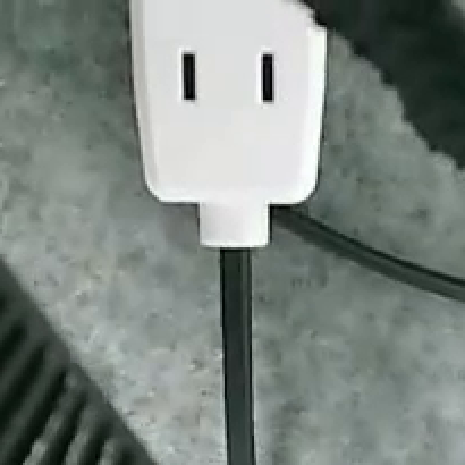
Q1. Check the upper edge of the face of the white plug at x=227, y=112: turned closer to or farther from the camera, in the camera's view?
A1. Closer to the camera

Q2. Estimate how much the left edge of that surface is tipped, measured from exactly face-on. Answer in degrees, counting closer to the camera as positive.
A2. -3

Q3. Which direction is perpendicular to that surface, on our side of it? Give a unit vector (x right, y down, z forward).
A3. (-0.06, 0.28, -0.96)

